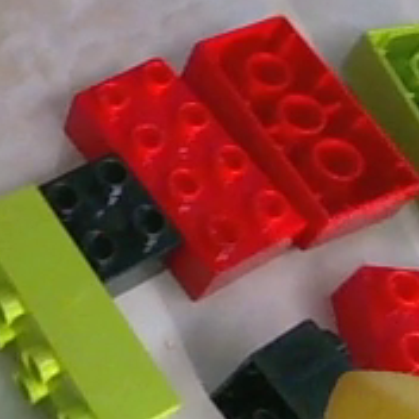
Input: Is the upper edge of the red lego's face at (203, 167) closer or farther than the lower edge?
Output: farther
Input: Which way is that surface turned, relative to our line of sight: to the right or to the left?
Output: to the right
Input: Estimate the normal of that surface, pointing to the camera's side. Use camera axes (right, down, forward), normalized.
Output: x=0.27, y=-0.44, z=-0.86
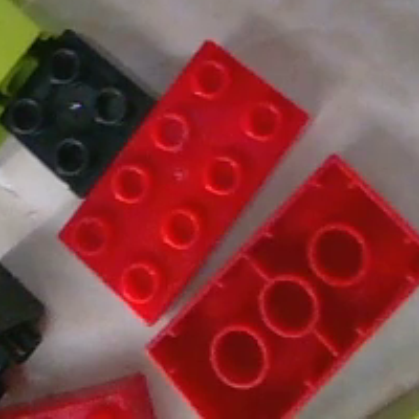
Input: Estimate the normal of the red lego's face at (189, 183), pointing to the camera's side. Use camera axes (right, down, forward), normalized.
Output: x=-0.15, y=0.04, z=-0.99
